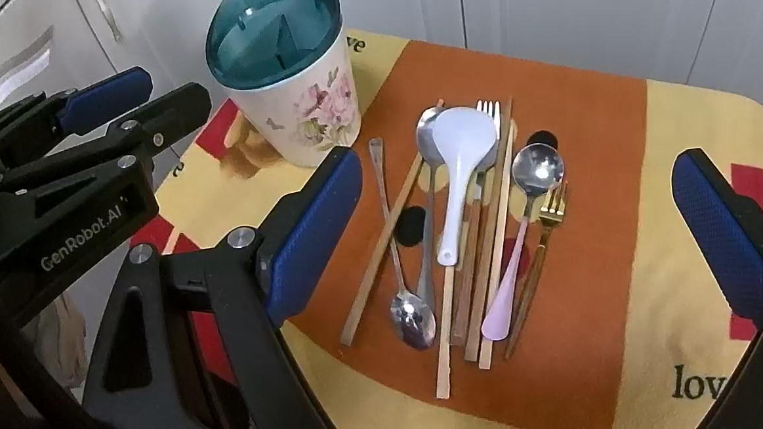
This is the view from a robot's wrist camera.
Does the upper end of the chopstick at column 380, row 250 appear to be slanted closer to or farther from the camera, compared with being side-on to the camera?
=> Farther from the camera.
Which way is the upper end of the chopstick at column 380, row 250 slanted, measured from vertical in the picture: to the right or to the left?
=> To the right.
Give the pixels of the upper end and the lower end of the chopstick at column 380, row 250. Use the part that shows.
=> column 419, row 155 and column 343, row 344
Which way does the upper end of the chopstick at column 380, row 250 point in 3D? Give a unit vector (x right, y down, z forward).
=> x=0.39, y=-0.87, z=0.29
